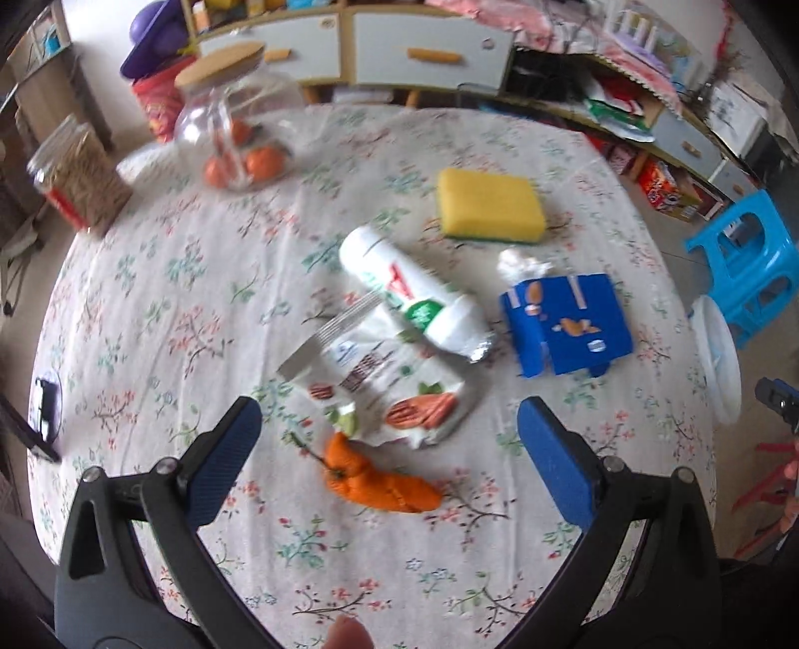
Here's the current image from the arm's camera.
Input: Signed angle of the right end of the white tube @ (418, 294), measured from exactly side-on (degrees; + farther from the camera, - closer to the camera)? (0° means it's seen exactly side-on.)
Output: -12
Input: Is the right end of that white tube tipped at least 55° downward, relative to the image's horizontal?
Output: no
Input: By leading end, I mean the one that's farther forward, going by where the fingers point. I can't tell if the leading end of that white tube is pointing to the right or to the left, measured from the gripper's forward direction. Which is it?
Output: to the left
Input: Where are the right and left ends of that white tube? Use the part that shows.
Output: (490, 351) and (344, 239)
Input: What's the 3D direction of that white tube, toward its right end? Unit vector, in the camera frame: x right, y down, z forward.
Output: [0.77, 0.61, -0.18]
